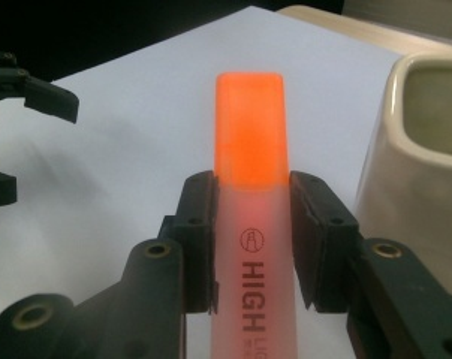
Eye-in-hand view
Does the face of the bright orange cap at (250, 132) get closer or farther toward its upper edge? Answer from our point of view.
farther
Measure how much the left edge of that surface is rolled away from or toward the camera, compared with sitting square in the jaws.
12° away
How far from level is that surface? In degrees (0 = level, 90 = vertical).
29°
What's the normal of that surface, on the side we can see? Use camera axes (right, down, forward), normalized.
[-0.19, -0.28, -0.94]
